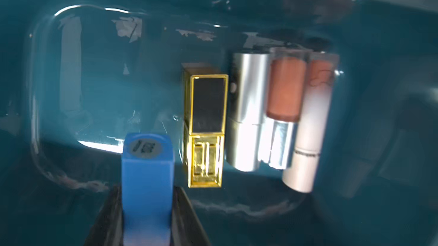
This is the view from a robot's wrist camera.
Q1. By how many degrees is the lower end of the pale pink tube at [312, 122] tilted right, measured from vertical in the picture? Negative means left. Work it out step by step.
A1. Ends: lower [299, 192]; upper [324, 53]
Result: -10

